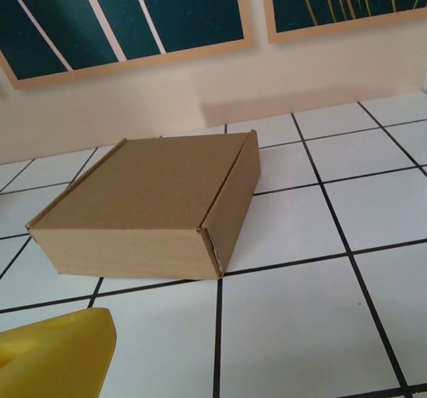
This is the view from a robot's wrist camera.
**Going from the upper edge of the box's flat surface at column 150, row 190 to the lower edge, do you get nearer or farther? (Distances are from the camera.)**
nearer

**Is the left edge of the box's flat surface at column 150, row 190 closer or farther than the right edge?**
farther

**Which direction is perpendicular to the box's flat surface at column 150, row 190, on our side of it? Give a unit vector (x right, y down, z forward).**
(-0.24, -0.81, -0.54)

